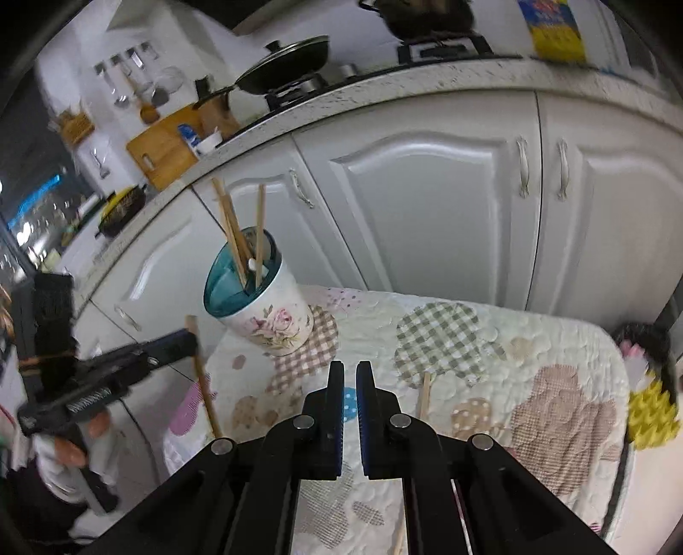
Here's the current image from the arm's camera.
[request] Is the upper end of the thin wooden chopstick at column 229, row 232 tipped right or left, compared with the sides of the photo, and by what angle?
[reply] 15 deg left
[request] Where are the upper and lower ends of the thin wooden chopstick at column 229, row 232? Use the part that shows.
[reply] column 216, row 176 and column 246, row 287
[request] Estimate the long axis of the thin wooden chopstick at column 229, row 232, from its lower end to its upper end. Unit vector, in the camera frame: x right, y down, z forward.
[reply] [-0.20, -0.93, -0.30]
